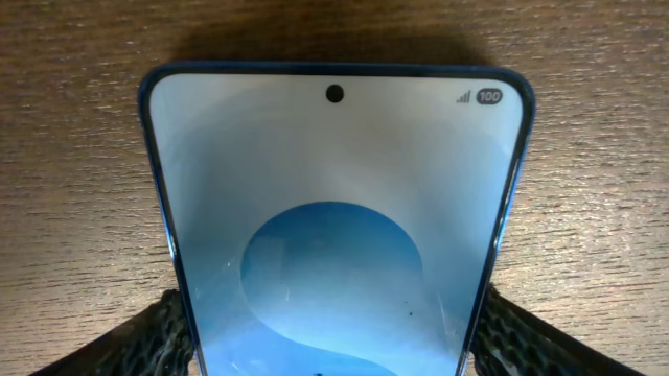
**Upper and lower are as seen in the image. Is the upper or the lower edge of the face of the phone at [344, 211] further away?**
lower

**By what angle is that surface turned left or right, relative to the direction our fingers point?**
0°

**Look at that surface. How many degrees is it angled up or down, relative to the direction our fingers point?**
0°

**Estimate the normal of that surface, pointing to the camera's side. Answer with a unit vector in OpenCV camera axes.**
x=-0.01, y=0.44, z=-0.90

